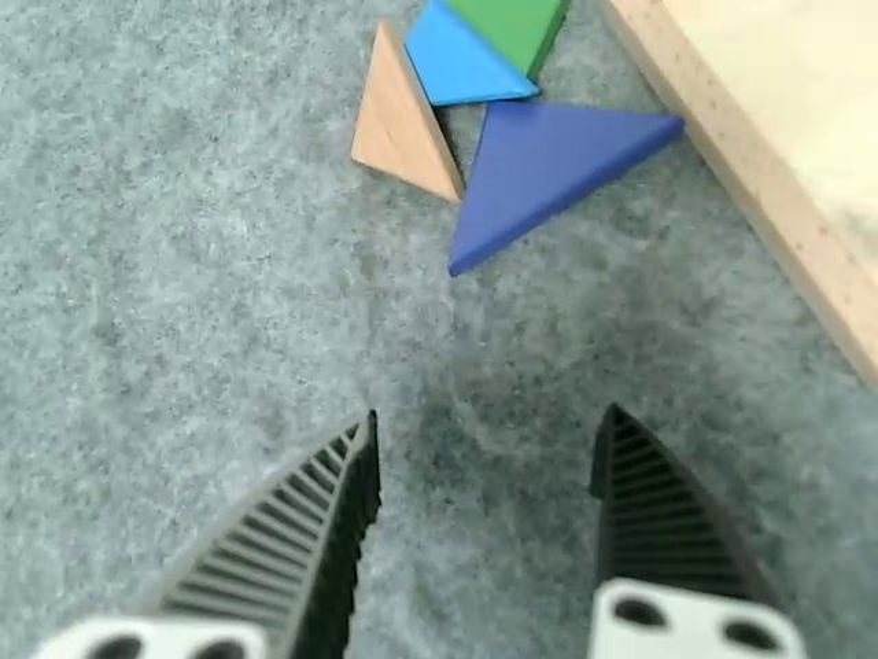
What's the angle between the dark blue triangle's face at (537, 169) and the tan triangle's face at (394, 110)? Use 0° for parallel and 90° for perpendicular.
9 deg

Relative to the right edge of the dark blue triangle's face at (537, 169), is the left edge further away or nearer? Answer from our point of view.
further away

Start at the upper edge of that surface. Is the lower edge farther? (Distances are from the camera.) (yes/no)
no

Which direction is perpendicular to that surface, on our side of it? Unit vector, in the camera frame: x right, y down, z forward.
(-0.28, -0.28, -0.92)

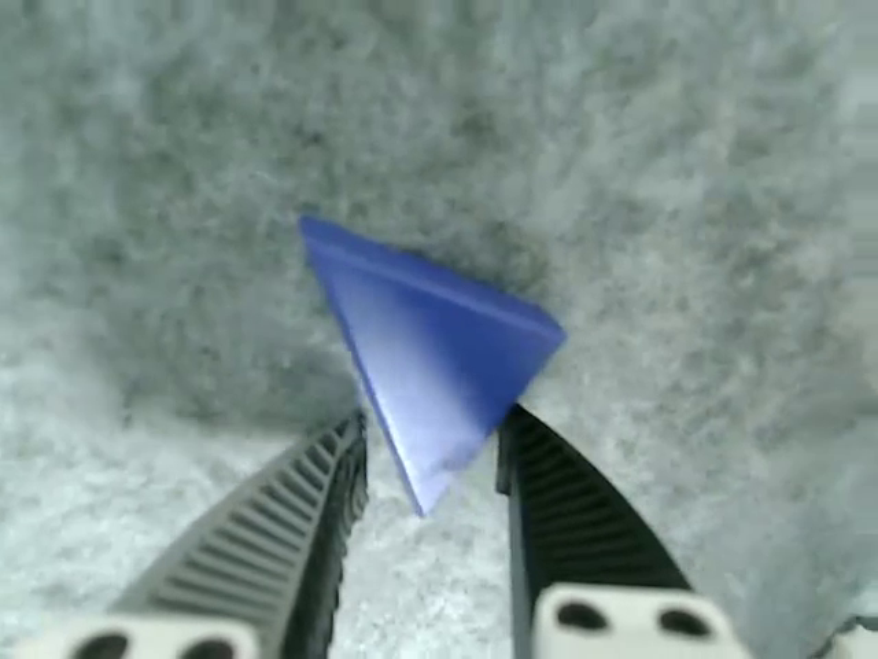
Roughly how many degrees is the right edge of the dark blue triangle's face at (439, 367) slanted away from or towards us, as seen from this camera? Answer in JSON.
{"direction": "away", "degrees": 7}

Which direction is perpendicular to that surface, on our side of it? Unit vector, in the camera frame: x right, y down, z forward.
(0.09, 0.54, -0.83)

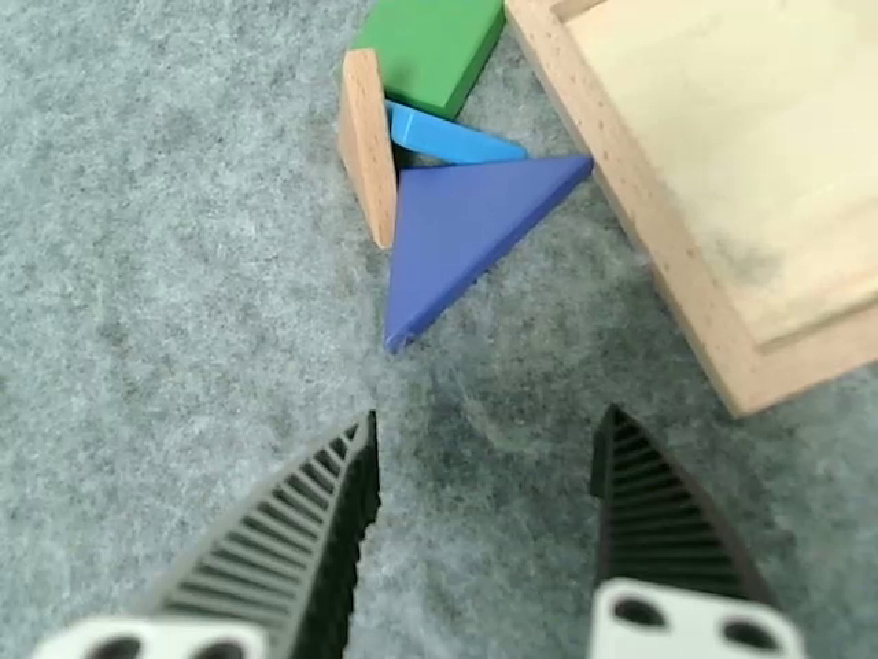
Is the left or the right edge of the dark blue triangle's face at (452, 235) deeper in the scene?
left

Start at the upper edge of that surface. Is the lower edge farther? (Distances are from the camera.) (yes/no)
no

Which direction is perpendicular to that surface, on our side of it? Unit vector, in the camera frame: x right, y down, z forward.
(-0.15, -0.29, -0.94)

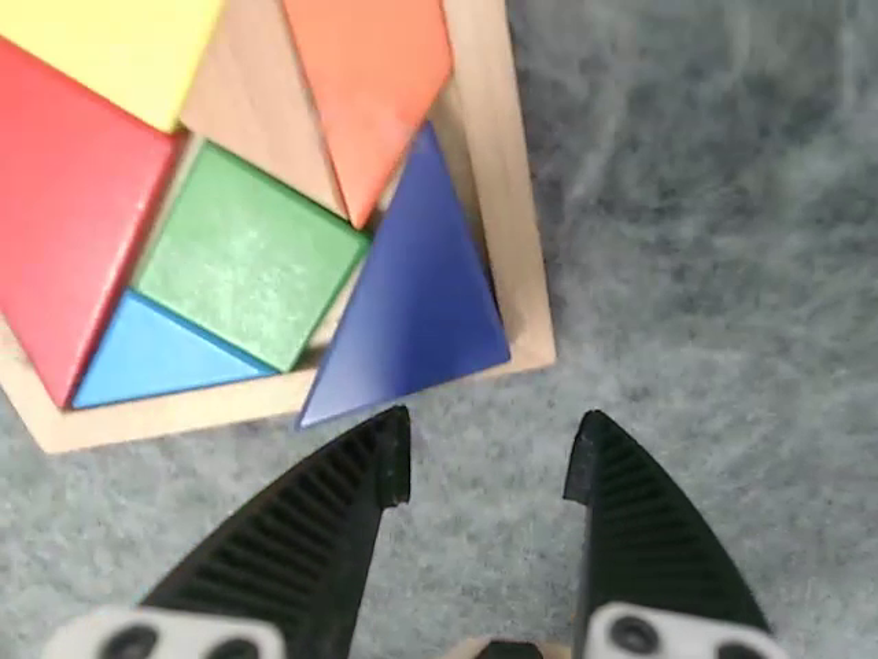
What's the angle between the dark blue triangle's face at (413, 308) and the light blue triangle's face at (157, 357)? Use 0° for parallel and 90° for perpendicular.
10 deg

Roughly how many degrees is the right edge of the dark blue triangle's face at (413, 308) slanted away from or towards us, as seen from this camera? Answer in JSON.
{"direction": "towards", "degrees": 2}

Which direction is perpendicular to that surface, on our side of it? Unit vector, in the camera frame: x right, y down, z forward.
(0.00, 0.28, -0.96)

